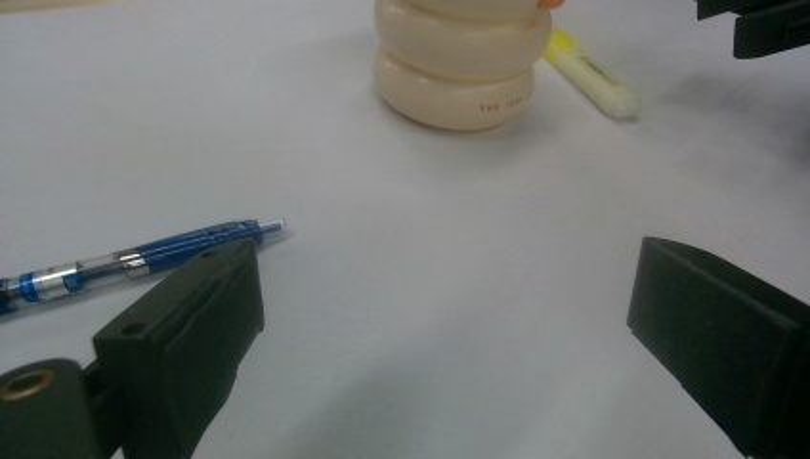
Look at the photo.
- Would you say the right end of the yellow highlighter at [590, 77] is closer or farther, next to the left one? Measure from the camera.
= Closer.
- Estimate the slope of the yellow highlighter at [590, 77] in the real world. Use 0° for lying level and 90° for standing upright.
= 0 degrees.
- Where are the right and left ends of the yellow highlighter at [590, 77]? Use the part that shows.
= [635, 117] and [547, 38]
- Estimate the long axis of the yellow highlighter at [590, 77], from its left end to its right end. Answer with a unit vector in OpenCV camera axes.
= [0.26, 0.73, -0.63]
